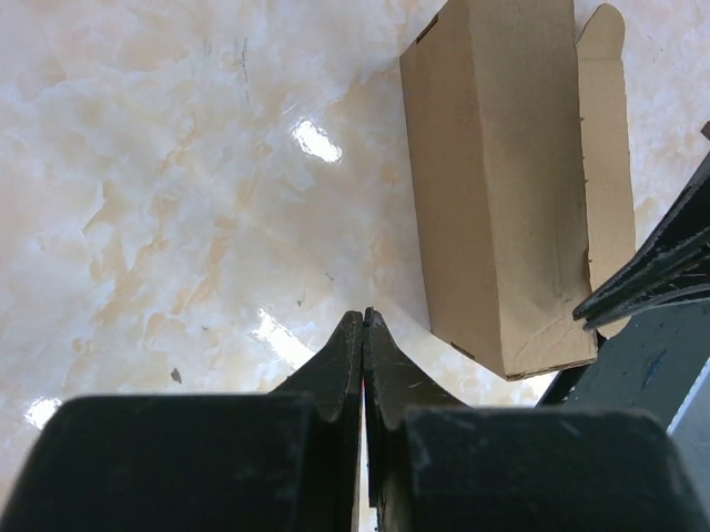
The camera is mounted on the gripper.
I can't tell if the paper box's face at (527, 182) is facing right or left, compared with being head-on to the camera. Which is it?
right
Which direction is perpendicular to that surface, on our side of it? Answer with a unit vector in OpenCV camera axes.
[0.18, 0.10, -0.98]
